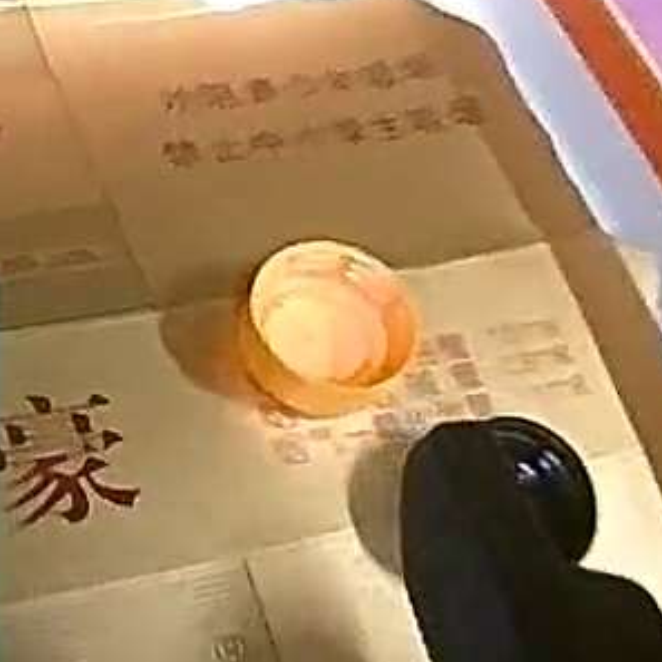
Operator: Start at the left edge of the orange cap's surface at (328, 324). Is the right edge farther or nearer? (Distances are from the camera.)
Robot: farther
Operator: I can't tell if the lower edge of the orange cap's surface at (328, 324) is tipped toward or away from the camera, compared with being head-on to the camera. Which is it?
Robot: toward
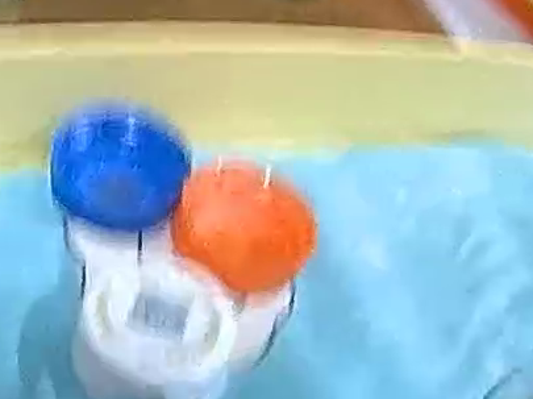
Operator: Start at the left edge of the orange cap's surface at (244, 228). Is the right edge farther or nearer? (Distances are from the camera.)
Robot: farther
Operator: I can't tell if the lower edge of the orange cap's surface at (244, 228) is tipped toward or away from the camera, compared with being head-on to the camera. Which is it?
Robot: toward
